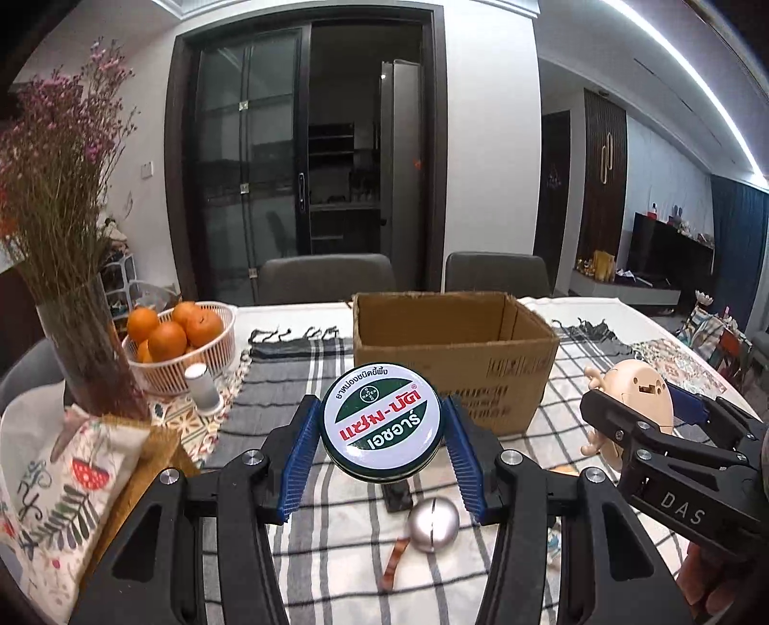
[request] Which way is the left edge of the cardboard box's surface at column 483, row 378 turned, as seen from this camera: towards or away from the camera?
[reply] towards
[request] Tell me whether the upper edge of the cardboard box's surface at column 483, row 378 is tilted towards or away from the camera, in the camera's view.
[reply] towards
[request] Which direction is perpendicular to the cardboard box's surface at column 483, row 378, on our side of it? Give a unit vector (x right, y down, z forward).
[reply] x=0.07, y=0.42, z=-0.91
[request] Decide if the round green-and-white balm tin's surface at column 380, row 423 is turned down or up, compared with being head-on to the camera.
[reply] up
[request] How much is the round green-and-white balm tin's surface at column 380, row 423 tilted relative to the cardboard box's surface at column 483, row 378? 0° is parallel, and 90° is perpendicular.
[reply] 67°
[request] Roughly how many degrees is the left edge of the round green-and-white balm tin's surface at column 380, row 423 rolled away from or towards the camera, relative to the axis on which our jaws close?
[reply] away by 4°
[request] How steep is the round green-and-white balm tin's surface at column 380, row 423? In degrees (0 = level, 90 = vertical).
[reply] 24°
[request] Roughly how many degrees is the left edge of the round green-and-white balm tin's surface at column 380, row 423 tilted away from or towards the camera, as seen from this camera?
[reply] away by 3°
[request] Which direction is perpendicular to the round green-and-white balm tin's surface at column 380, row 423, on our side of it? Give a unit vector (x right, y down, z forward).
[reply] x=-0.04, y=-0.67, z=-0.74
